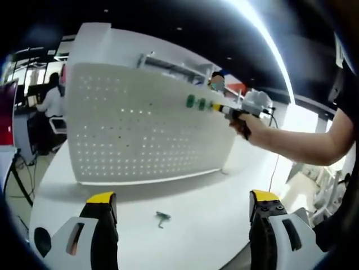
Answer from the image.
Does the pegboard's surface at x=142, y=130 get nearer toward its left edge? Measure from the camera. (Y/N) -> Y
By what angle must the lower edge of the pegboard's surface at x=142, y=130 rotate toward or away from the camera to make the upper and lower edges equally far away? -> turn it 19° toward the camera
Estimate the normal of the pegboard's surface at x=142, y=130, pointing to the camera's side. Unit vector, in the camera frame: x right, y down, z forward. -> (0.49, 0.36, -0.80)
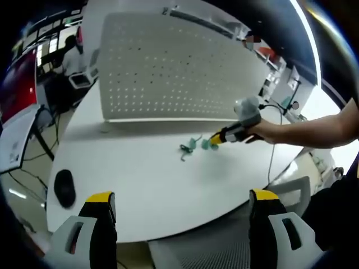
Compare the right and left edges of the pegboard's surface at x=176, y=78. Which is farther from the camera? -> the right edge
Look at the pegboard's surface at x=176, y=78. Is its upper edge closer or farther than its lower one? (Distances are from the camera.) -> closer
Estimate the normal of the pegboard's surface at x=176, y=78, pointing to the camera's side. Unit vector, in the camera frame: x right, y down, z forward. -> (0.31, 0.69, -0.65)
